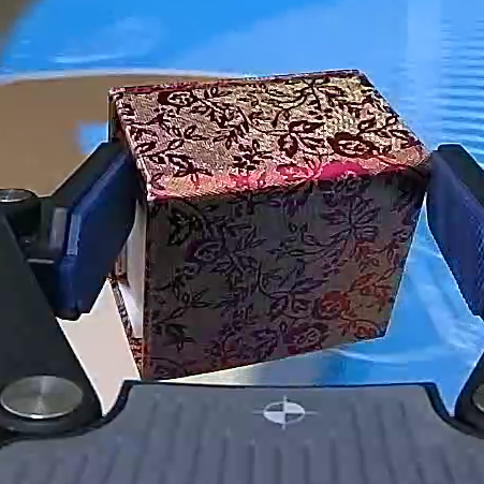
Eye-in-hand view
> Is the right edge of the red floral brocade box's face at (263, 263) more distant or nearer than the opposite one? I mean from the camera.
more distant
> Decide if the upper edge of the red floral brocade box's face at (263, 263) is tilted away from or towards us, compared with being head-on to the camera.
towards
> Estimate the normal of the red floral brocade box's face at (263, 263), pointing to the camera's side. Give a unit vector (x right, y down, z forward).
(0.25, 0.64, -0.72)
